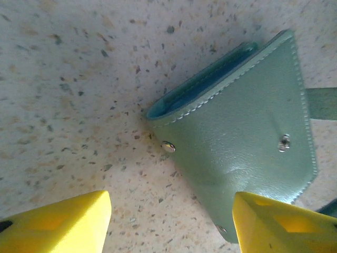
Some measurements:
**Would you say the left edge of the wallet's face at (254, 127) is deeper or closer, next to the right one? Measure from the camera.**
Closer

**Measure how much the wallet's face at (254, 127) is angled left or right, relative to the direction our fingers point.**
25° right

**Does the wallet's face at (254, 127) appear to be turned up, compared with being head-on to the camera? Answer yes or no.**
No

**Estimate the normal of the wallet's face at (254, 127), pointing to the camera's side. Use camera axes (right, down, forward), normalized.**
(0.40, 0.28, -0.87)

